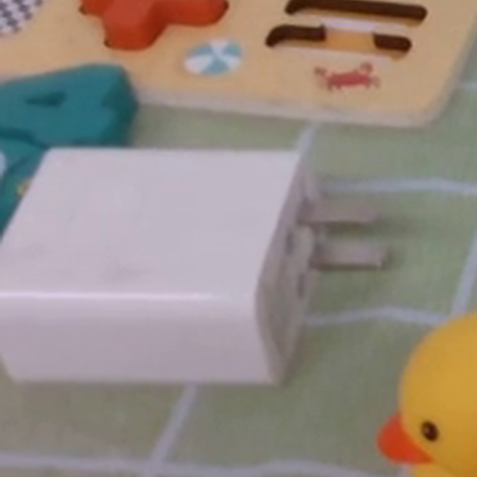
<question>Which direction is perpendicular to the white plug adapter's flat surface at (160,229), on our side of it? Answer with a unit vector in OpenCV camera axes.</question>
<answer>[-0.18, -0.68, -0.71]</answer>
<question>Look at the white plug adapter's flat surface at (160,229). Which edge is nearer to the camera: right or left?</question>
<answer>right</answer>
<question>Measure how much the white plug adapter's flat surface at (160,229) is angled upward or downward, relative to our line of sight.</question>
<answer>up by 44°</answer>
